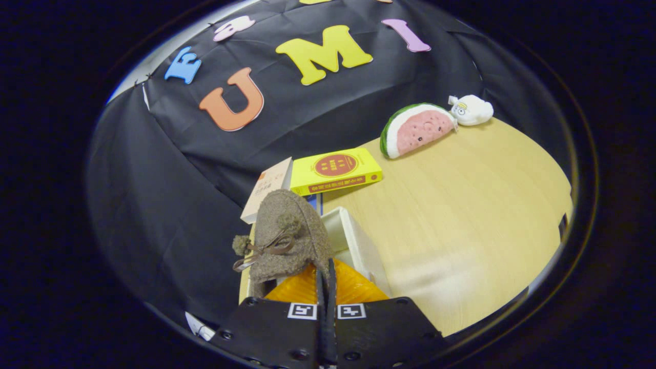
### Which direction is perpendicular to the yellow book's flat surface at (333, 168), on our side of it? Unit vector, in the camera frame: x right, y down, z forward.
(-0.16, -0.74, -0.65)

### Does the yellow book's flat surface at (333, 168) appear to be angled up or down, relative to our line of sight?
Up.

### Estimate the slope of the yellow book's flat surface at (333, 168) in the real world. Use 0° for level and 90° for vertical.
19°.

